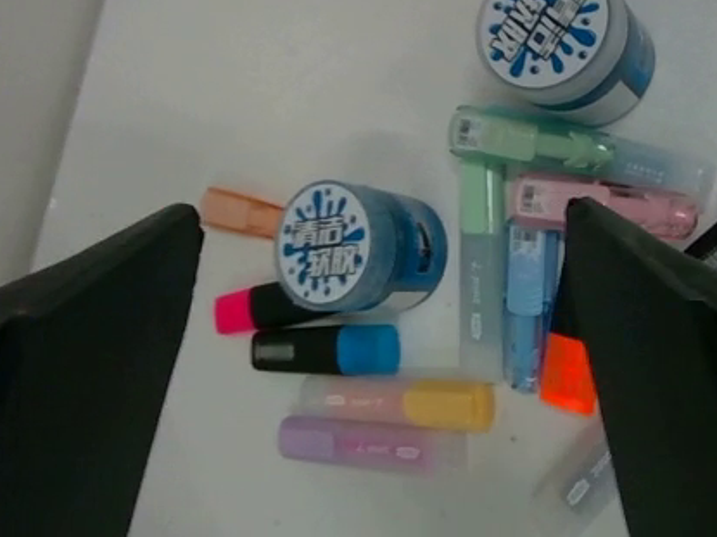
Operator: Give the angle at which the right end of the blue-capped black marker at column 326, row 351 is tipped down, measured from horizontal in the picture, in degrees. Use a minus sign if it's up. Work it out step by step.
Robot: Ends: right column 399, row 350; left column 252, row 351
Result: 0
